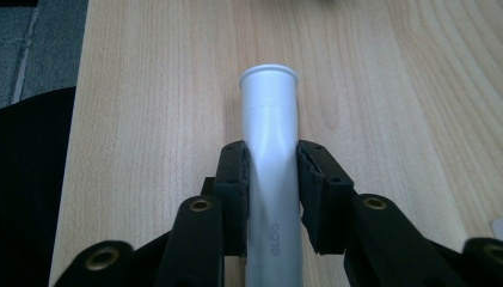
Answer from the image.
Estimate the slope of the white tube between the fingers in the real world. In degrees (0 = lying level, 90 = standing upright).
5 degrees
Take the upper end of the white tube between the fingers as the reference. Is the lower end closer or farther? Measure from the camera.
closer
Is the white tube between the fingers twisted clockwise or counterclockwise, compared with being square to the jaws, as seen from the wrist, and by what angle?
counterclockwise by 1 degree
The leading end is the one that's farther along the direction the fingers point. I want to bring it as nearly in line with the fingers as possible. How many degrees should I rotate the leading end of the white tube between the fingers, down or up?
turn it down by 58 degrees
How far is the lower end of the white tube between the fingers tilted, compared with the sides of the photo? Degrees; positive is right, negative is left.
2
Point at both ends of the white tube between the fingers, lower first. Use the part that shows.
<276, 286> and <268, 64>
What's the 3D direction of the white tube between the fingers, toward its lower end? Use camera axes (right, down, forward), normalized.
(0.02, 0.97, -0.25)
